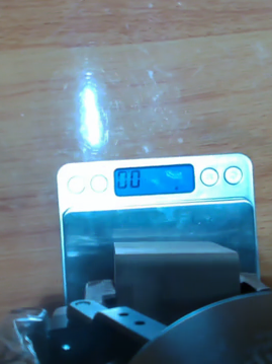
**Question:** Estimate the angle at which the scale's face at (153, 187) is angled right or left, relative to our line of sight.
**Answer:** Right by 7 degrees

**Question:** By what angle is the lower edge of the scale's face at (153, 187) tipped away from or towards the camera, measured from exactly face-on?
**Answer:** Towards by 6 degrees

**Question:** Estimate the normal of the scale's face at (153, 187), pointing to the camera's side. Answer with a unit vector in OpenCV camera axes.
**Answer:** [0.08, -0.11, -0.99]

